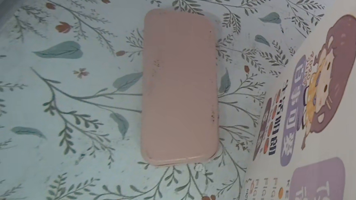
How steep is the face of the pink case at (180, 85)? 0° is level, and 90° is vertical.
1°

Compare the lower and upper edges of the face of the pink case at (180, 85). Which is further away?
Upper

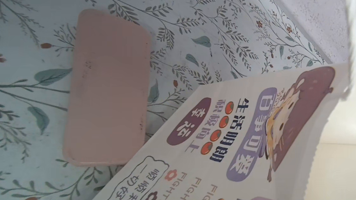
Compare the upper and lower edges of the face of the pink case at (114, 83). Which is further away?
Upper

